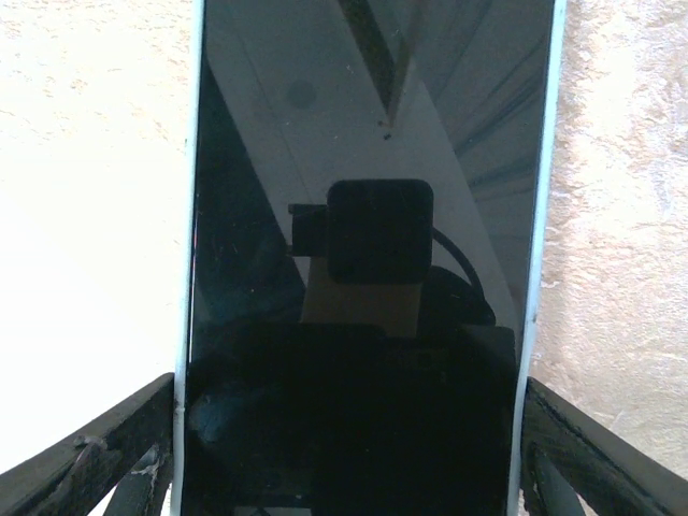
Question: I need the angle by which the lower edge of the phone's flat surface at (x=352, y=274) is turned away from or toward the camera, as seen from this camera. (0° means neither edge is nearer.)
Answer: 3° away from the camera

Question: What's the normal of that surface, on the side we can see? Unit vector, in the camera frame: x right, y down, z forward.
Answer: (-0.02, 0.01, -1.00)

